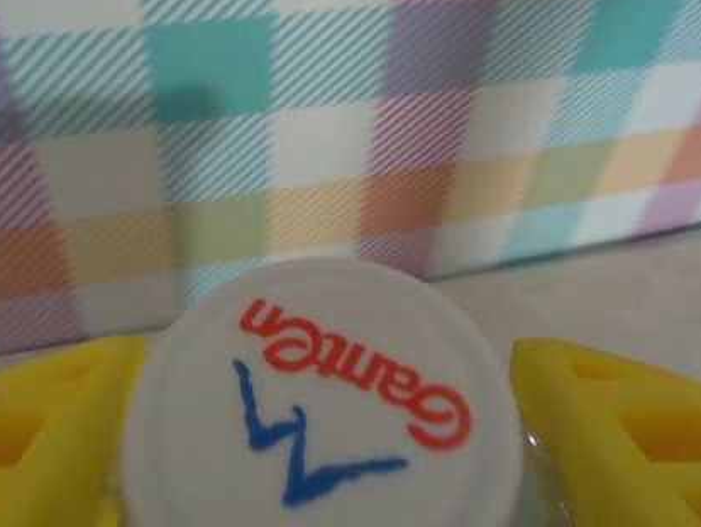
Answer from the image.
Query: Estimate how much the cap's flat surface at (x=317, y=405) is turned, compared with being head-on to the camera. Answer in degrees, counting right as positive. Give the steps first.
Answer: Normal (right, down, forward): [0.03, -0.63, -0.77]
Result: 0
